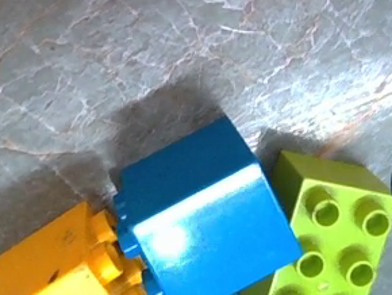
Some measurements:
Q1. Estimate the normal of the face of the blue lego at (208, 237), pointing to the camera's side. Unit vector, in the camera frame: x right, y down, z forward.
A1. [0.18, 0.40, -0.90]

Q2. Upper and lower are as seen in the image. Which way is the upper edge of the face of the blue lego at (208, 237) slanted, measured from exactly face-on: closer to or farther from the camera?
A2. closer

